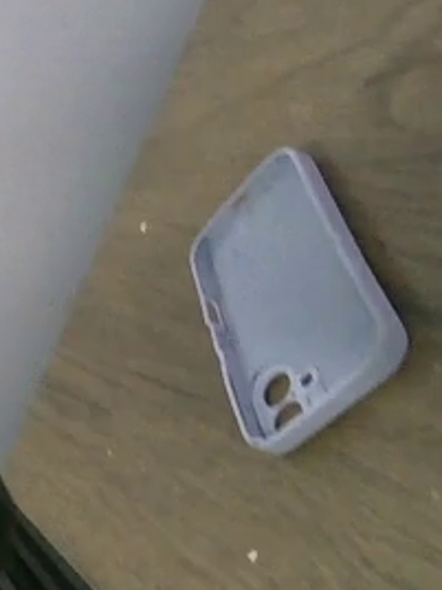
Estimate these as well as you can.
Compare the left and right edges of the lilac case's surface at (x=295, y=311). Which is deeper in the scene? left
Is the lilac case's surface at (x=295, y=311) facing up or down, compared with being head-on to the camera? up
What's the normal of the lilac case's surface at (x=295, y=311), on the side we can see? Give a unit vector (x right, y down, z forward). x=-0.82, y=-0.30, z=-0.49
